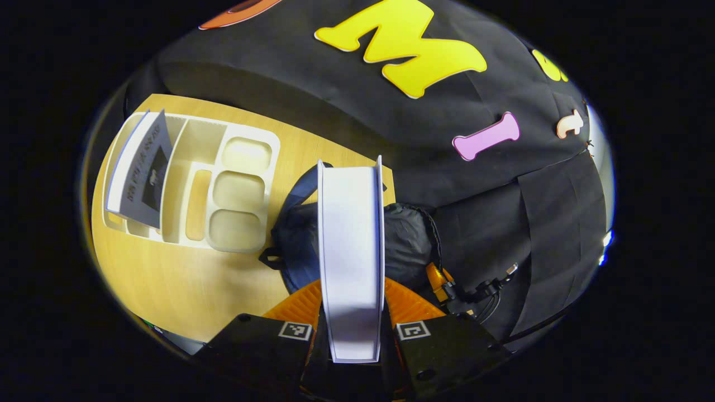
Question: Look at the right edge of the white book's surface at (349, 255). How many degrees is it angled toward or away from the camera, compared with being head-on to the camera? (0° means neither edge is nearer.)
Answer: Toward by 5 deg.

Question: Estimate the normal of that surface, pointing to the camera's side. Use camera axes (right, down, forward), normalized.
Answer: [-0.05, -0.10, -0.99]

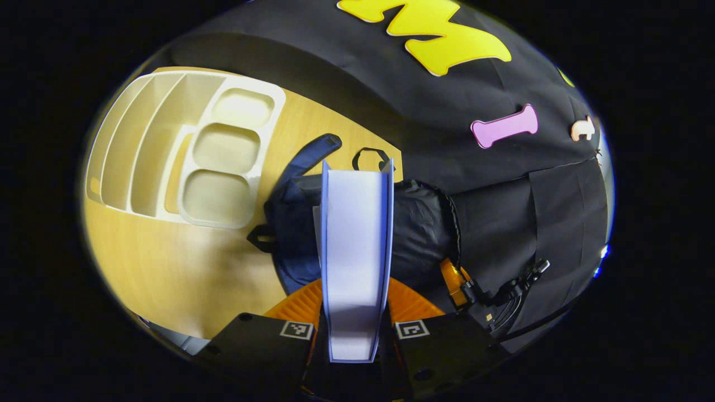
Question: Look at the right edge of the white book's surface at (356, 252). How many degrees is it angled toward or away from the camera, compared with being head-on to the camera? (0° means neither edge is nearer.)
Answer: Away by 2 deg.

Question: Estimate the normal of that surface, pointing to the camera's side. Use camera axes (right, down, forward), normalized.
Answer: [0.04, -0.04, -1.00]

